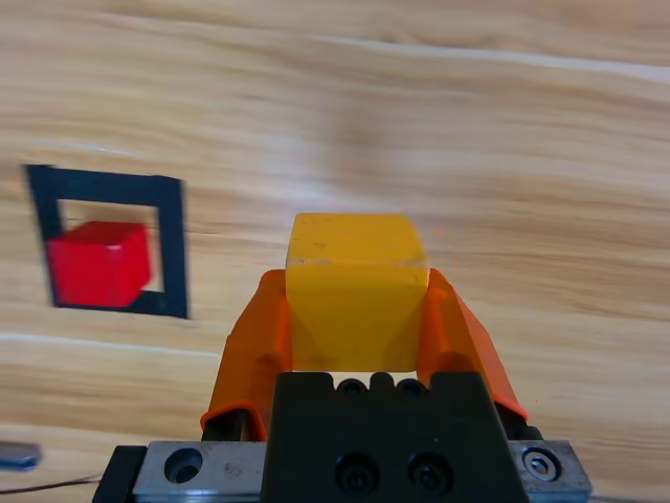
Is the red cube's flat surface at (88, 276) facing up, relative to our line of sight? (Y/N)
N
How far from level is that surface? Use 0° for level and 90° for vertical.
1 degree.
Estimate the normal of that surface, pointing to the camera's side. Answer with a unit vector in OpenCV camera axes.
(-0.02, 0.37, -0.93)
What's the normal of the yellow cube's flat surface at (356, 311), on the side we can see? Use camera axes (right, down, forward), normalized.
(0.01, 0.44, -0.90)
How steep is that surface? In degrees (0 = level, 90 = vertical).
5 degrees.
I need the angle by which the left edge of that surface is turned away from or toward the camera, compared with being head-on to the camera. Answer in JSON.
{"direction": "toward", "degrees": 4}
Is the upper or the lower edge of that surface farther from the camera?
Lower.
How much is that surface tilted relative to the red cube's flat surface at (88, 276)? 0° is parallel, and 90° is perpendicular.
5 degrees.
